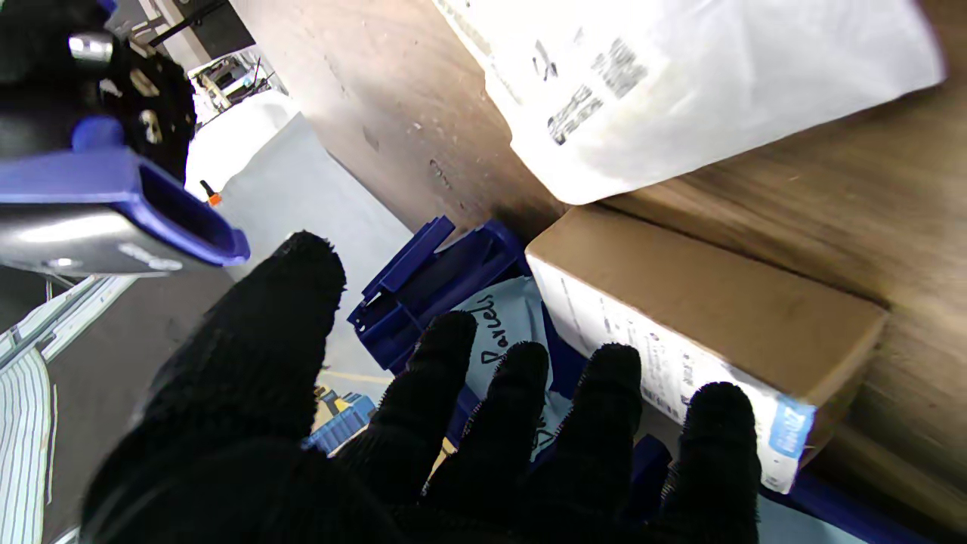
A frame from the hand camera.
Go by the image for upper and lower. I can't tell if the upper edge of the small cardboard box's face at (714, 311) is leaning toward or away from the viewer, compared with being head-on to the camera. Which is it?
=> away from the viewer
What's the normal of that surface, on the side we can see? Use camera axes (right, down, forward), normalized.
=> [-0.39, -0.66, -0.64]
